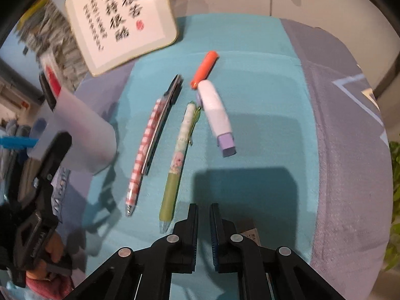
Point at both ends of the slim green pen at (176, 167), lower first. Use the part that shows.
(161, 233) and (194, 102)
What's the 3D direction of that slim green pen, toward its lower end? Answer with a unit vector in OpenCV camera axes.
(-0.21, 0.93, -0.31)
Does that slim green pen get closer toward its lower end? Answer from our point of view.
yes
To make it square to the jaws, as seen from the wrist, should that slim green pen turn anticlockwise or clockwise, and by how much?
turn it anticlockwise by 13 degrees
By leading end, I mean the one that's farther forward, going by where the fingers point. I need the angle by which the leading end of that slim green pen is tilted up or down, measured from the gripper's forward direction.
up by 63 degrees
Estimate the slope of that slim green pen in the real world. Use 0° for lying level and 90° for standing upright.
0 degrees
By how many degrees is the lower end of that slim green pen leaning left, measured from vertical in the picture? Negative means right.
14
